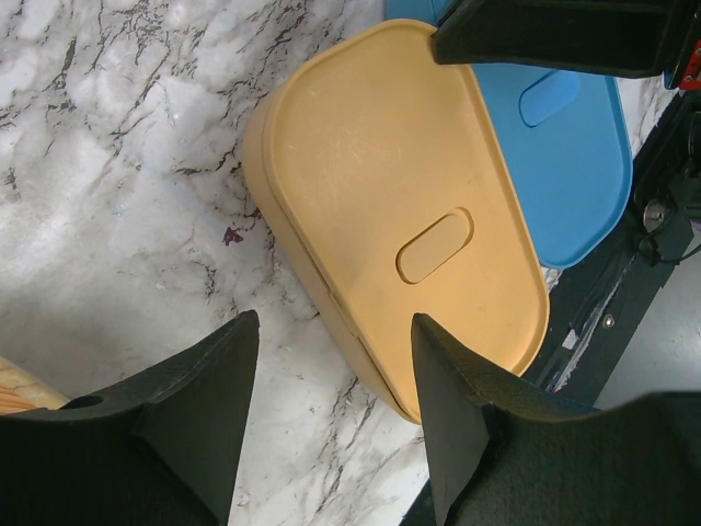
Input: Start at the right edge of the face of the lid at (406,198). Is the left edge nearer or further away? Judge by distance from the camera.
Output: Nearer.
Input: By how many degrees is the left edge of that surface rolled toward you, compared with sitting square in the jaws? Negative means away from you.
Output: 26
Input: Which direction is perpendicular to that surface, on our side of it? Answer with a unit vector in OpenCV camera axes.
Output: (0.42, 0.19, -0.88)
